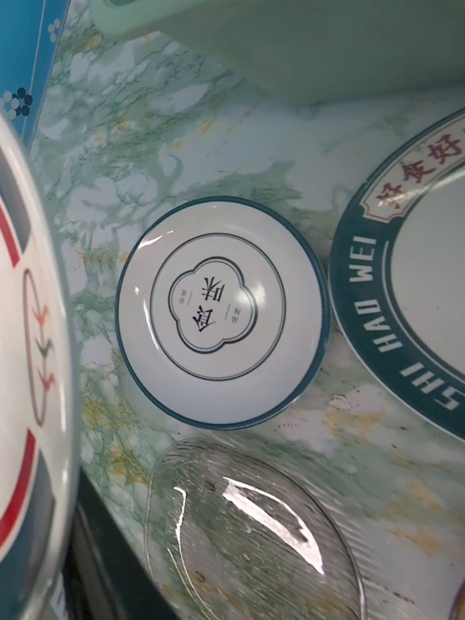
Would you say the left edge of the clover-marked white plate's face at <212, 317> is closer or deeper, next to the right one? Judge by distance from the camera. deeper
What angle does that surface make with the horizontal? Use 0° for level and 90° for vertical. 3 deg
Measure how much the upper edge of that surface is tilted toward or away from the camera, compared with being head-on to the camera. 4 deg away
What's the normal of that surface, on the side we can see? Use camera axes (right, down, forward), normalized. x=-0.50, y=-0.07, z=-0.86
